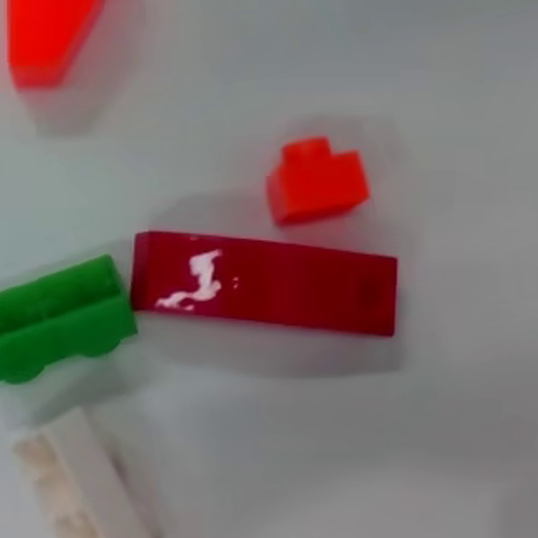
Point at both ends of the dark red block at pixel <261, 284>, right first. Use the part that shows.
<396, 300> and <133, 270>

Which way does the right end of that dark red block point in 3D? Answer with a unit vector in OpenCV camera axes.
x=0.98, y=0.10, z=0.18

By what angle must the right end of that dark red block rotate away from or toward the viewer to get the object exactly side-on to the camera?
Turn it toward the viewer by 10°

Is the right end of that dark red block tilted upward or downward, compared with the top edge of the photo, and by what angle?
Down by 7°

